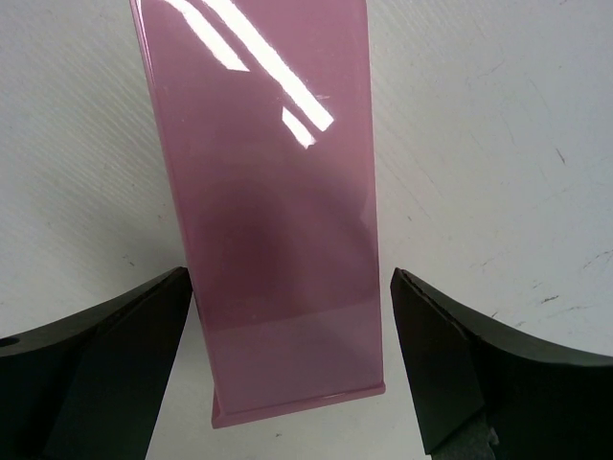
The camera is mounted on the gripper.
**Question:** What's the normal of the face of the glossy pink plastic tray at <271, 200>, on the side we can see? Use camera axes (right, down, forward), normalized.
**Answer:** [0.18, 0.29, -0.94]

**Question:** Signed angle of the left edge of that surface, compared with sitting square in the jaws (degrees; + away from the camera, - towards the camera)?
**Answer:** -11

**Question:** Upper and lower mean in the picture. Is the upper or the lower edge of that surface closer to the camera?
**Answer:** Upper.

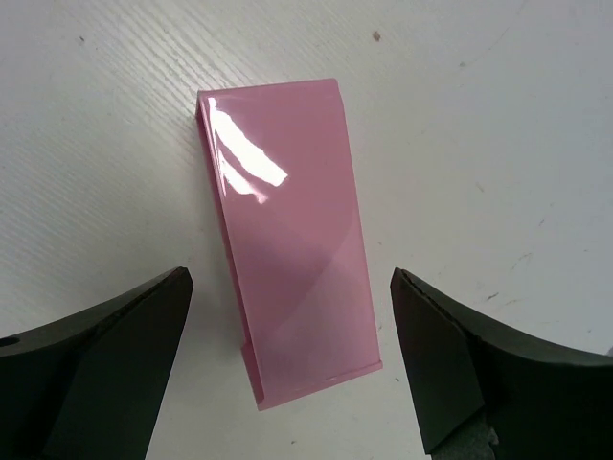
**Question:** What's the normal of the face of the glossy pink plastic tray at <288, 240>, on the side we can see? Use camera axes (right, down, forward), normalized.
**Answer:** [0.29, 0.13, -0.95]

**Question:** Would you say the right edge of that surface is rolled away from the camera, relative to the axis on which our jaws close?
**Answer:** Yes.

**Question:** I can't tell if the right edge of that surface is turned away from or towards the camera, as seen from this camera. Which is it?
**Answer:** Away.

